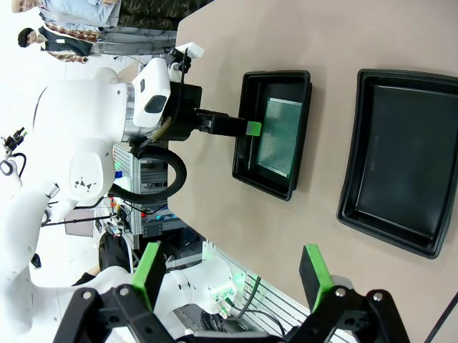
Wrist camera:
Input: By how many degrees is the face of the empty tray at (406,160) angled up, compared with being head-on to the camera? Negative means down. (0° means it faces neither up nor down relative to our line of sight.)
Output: 0
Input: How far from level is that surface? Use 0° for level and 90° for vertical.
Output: 1°
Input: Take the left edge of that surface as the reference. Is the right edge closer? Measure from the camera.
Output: yes
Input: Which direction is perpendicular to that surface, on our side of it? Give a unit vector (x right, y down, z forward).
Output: x=-0.79, y=0.05, z=-0.61
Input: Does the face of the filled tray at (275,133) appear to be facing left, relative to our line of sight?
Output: yes
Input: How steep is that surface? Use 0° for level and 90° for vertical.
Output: 0°
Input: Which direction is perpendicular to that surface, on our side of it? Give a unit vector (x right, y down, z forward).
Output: x=-0.80, y=0.06, z=-0.60
